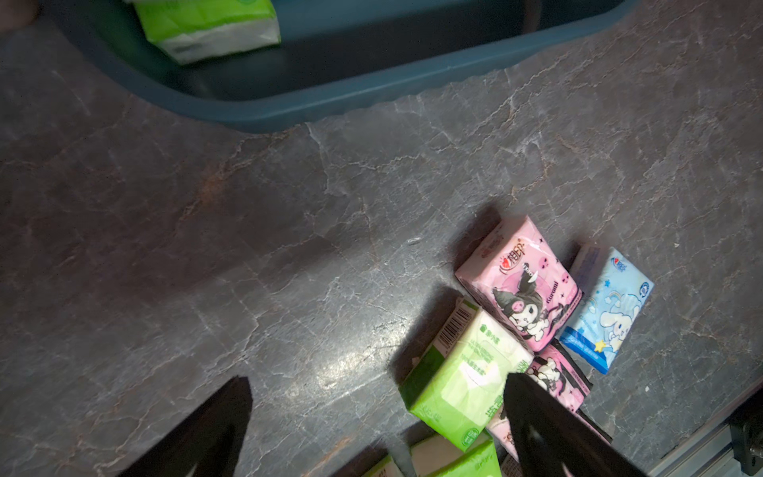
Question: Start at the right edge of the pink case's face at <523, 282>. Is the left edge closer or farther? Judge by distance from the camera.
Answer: closer

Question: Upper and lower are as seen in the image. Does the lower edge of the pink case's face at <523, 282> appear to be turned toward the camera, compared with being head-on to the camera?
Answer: no

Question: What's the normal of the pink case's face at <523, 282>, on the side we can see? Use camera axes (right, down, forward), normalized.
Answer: [0.21, 0.08, -0.97]

